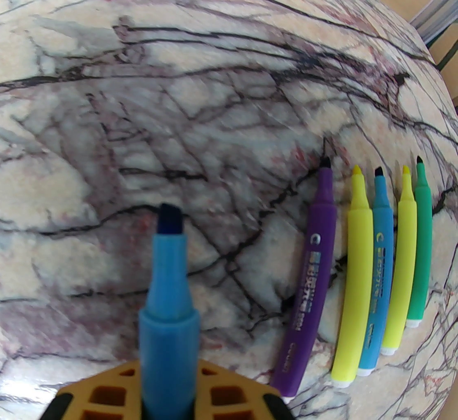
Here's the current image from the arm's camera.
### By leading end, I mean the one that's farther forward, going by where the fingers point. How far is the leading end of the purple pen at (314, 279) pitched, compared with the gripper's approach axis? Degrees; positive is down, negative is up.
-53

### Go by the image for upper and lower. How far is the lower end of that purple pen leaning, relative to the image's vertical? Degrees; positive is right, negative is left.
-11

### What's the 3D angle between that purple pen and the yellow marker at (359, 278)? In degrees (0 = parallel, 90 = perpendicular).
9 degrees

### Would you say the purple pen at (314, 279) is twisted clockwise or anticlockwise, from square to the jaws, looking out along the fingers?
clockwise

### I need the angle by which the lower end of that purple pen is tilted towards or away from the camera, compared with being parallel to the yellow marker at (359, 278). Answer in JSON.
{"direction": "towards", "degrees": 5}

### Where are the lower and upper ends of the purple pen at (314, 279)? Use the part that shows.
(280, 396) and (326, 157)

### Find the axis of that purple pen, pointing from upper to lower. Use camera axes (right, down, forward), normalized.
(-0.18, 0.96, -0.22)

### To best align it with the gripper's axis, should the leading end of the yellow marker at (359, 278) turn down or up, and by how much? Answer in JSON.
{"turn": "down", "degrees": 53}

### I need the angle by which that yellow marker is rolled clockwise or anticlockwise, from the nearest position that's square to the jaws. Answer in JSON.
{"direction": "clockwise", "degrees": 6}

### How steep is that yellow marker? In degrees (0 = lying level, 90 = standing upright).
1 degree

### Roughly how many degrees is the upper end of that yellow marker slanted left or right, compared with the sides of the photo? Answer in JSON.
{"direction": "right", "degrees": 4}

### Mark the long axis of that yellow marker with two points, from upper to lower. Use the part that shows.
(356, 165) and (340, 387)

